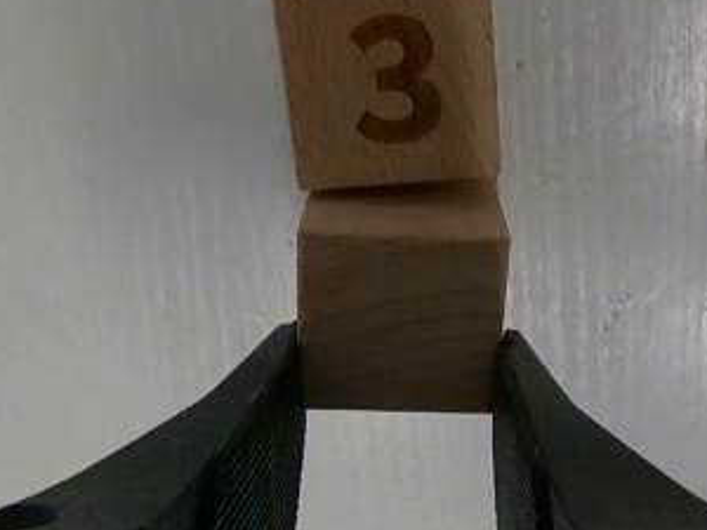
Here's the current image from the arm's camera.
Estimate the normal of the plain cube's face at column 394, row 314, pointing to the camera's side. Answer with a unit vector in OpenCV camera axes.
[-0.08, 0.40, -0.91]

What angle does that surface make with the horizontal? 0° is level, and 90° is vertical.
2°

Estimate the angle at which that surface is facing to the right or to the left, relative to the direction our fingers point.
right by 1°

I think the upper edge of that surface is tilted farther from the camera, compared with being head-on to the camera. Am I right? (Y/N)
N

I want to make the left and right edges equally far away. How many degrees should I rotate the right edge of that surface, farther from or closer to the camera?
turn it farther from the camera by 2°

